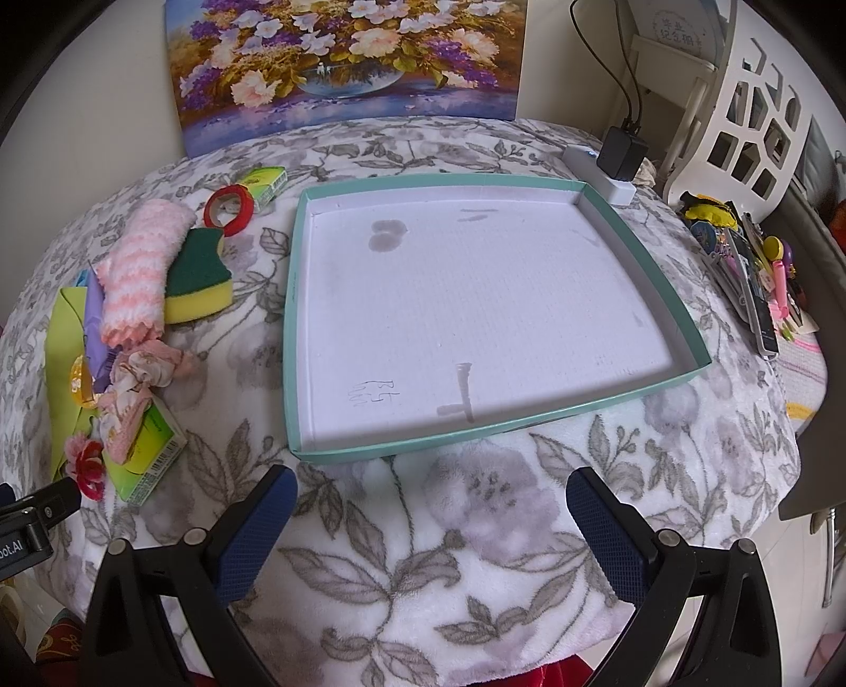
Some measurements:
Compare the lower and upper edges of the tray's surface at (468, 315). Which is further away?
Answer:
Upper.
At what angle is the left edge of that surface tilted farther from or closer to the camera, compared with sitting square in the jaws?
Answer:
Closer by 3°.
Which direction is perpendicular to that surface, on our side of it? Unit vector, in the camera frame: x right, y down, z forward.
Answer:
(0.04, -0.53, -0.84)
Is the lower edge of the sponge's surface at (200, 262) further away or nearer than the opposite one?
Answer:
Nearer.
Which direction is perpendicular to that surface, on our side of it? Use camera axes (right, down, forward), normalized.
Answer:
(0.42, -0.70, -0.58)
